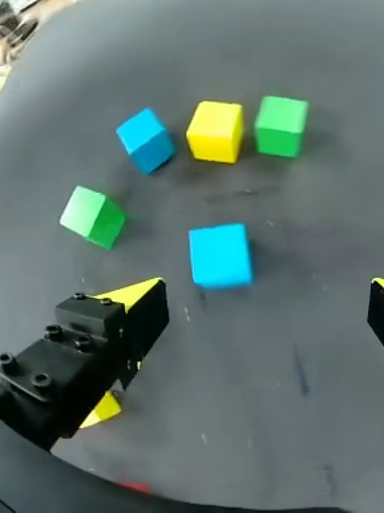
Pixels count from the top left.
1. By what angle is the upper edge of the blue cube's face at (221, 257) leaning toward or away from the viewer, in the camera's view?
11° away from the viewer
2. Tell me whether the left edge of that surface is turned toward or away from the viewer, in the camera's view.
Away from the viewer
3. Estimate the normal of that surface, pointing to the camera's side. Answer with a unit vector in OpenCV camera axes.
x=-0.28, y=-0.19, z=-0.94
